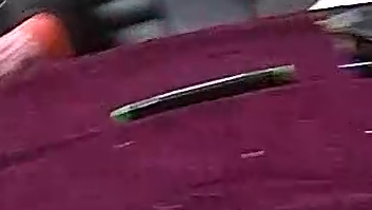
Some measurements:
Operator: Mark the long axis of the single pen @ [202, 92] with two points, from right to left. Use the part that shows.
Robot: [295, 71] and [110, 117]
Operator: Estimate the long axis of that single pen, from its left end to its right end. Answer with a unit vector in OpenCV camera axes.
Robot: [0.95, -0.28, -0.13]
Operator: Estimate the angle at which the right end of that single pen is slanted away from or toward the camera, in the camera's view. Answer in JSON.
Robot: {"direction": "toward", "degrees": 6}
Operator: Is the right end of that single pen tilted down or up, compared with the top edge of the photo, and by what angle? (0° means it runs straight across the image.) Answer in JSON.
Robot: {"direction": "up", "degrees": 14}
